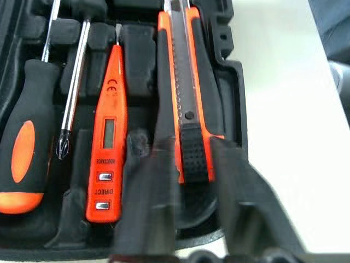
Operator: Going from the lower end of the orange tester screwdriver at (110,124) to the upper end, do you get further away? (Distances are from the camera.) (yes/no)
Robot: yes
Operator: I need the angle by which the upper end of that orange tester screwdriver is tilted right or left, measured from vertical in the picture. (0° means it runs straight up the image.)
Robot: right by 5°
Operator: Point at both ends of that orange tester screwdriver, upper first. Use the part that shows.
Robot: (119,24) and (102,222)
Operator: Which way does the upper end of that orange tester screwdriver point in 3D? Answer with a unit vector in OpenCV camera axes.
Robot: [-0.03, -0.93, 0.36]
